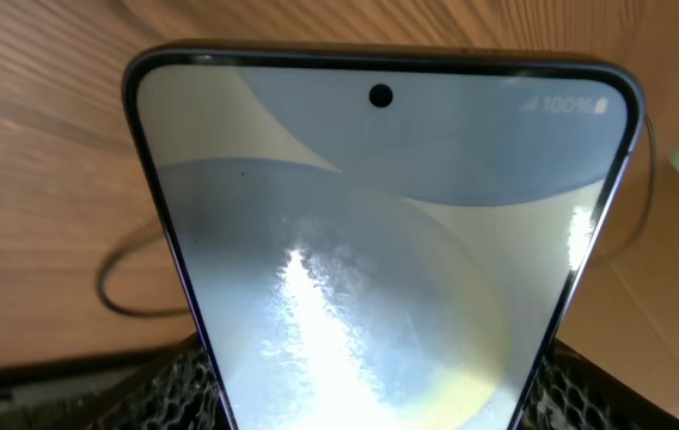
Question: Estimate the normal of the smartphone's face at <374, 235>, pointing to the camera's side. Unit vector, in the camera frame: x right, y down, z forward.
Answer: x=-0.13, y=0.49, z=-0.86

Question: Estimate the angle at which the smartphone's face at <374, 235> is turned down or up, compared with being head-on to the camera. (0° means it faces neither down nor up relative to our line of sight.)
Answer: down by 32°

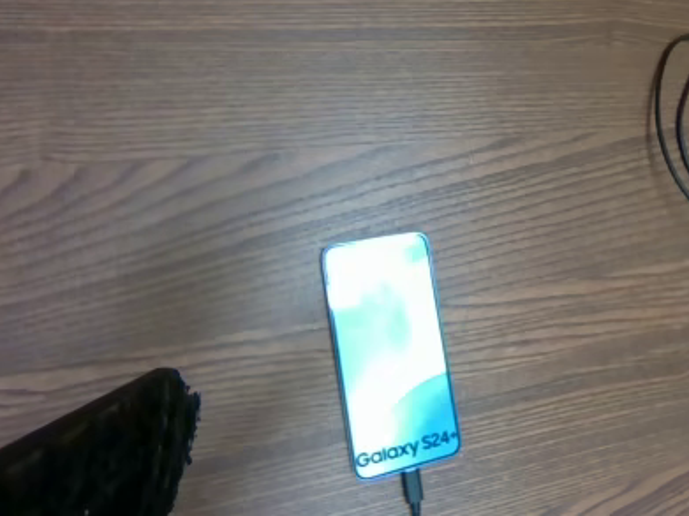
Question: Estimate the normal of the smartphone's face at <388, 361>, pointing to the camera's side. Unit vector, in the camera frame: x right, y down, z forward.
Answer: x=0.09, y=-0.07, z=-0.99

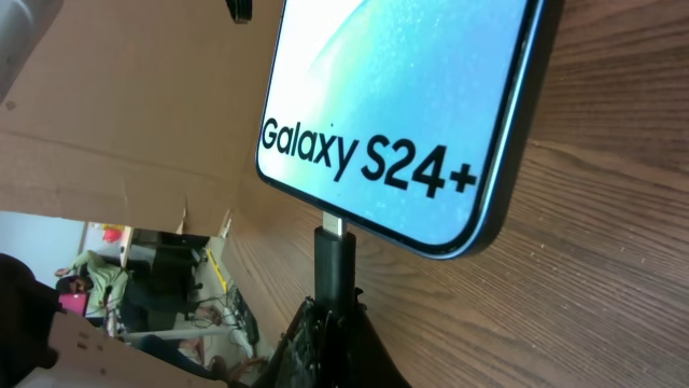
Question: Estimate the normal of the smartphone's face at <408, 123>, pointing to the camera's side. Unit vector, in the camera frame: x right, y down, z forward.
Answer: x=-0.73, y=-0.09, z=-0.68

